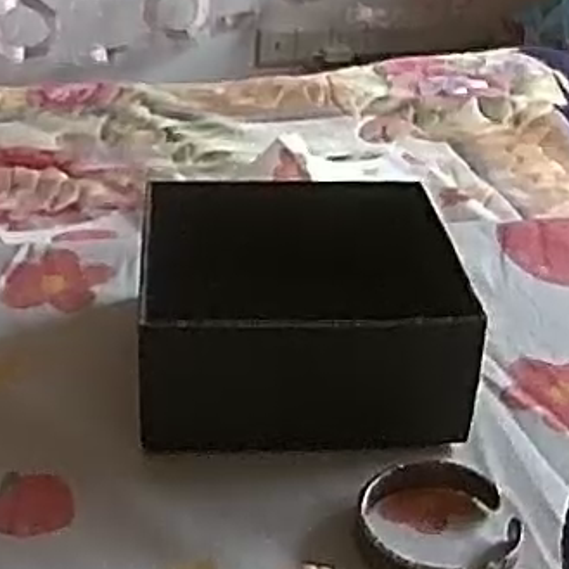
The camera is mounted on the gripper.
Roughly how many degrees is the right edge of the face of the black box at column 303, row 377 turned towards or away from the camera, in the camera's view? 7 deg away
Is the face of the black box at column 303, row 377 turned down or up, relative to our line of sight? down
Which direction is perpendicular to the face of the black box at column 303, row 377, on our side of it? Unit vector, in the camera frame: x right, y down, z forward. x=0.08, y=0.49, z=-0.87
